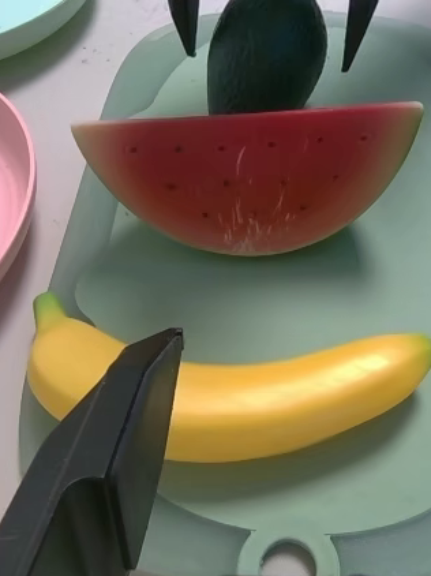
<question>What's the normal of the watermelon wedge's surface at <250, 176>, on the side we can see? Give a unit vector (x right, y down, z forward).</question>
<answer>(-0.07, 0.58, -0.81)</answer>
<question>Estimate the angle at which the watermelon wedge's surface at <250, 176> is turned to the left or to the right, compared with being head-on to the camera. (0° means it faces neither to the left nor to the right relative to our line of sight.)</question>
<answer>Left by 1 deg</answer>
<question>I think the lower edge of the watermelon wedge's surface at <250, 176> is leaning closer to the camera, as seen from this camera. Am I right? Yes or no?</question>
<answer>No</answer>
